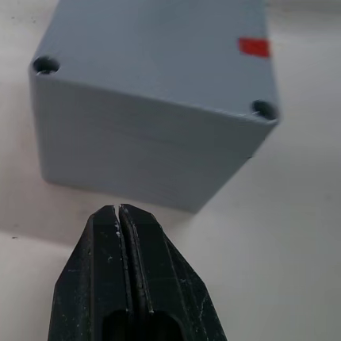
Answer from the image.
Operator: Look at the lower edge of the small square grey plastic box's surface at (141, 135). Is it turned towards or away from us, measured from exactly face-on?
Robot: Away from us
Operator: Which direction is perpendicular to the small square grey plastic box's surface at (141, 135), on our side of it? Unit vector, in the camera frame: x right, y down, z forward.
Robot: [-0.05, 0.81, -0.58]
